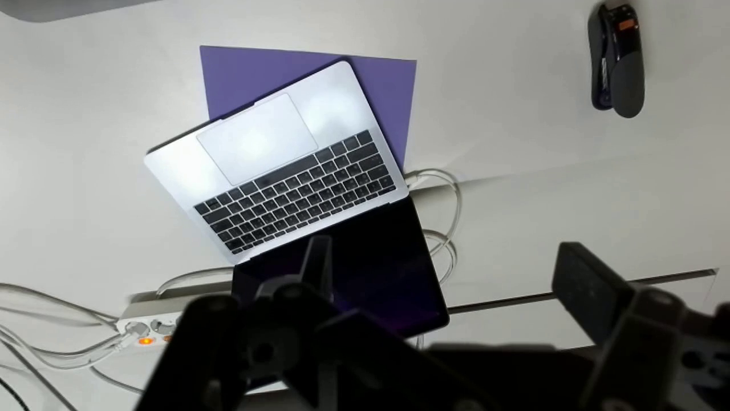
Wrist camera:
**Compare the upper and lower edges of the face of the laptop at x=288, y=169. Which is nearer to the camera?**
The upper edge

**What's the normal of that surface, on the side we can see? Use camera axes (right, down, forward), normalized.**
x=0.04, y=0.53, z=-0.85

